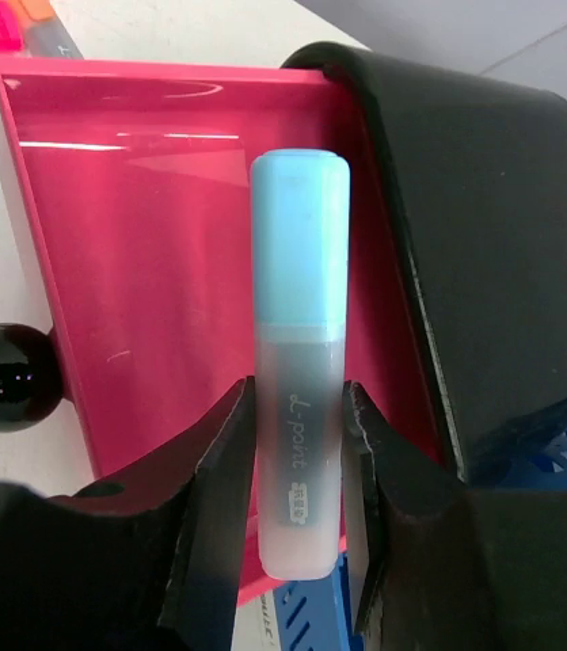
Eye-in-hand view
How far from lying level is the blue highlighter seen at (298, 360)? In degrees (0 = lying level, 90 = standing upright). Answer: 18°
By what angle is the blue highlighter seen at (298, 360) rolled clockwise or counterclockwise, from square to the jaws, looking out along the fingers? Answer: clockwise by 1°
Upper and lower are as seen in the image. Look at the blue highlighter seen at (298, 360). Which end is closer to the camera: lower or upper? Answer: the upper end
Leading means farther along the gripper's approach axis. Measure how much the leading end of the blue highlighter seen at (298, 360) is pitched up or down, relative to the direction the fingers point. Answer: up by 53°
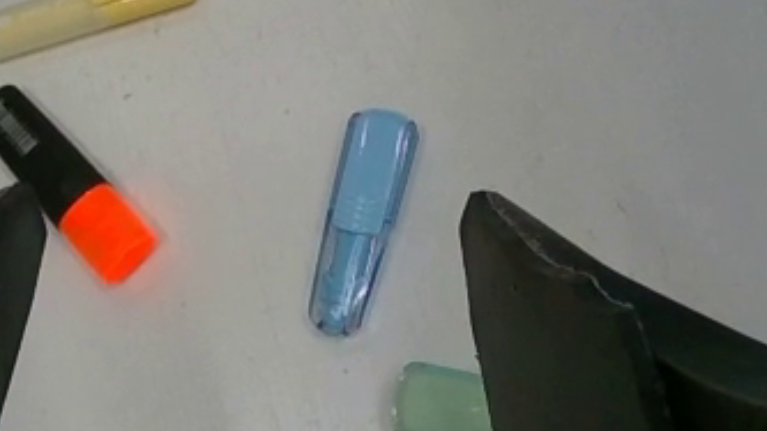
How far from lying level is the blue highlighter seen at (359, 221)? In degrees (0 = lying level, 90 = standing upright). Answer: 3°
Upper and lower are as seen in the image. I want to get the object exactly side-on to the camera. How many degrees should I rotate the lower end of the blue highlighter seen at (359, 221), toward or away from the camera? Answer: turn it away from the camera by 11°
